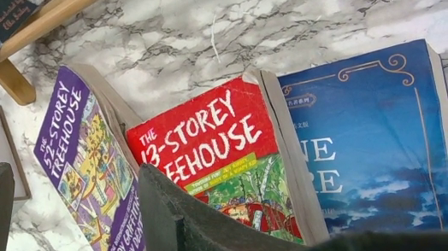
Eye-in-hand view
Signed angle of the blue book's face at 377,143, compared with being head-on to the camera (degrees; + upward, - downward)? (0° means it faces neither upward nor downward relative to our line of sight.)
-2
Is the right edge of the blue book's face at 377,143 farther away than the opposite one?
no
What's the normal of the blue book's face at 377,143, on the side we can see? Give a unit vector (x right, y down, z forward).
x=-0.52, y=0.01, z=-0.85
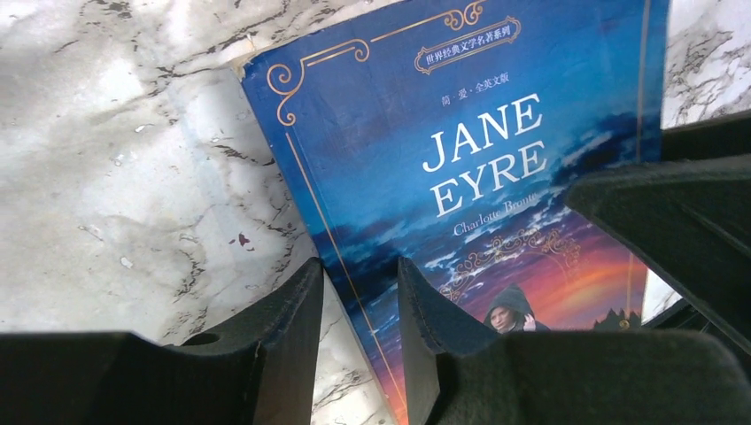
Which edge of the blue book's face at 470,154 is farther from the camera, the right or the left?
right
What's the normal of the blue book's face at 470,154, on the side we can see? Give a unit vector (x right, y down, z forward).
x=0.32, y=0.39, z=-0.86
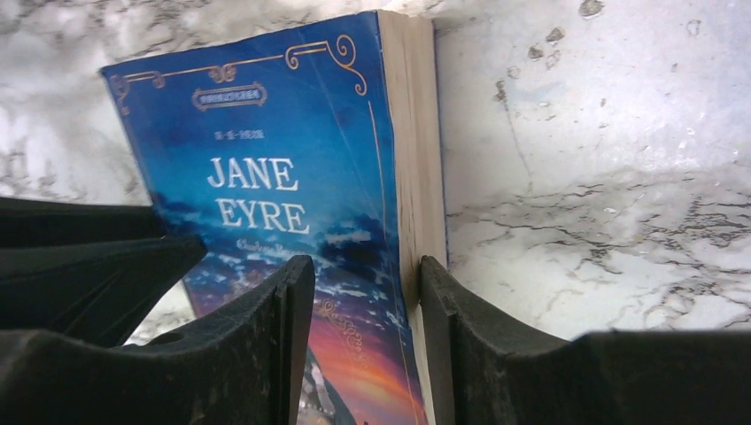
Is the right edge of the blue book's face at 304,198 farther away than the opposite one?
no
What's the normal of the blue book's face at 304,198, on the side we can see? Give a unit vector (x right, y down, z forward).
x=-0.47, y=0.40, z=-0.79
